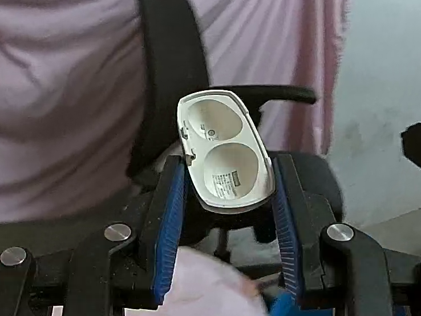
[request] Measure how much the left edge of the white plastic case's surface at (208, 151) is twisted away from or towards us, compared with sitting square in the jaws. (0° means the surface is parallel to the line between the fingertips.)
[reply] 7 degrees towards
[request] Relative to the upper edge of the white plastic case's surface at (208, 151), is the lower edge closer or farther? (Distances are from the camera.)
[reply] closer
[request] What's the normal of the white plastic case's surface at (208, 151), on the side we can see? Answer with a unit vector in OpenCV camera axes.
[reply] (0.11, -0.52, -0.85)
